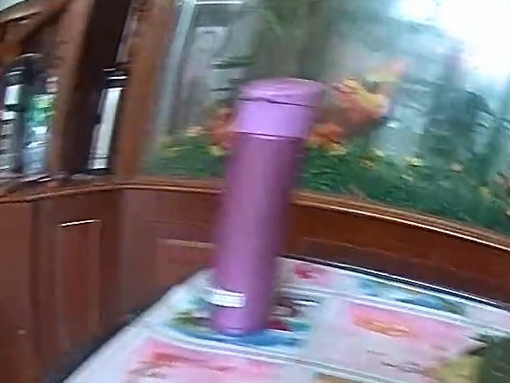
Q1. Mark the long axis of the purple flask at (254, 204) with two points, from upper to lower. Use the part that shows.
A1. (281, 77) and (238, 335)

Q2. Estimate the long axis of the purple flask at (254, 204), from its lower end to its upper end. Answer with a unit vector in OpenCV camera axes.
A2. (0.11, -0.98, -0.15)

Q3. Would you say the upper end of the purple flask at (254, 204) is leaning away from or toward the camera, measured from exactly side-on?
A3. Toward.

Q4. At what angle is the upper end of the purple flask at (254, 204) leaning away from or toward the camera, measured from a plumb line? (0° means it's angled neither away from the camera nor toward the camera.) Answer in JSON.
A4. {"direction": "none", "degrees": 0}

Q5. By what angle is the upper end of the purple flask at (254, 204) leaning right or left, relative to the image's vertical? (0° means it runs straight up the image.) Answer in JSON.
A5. {"direction": "right", "degrees": 9}

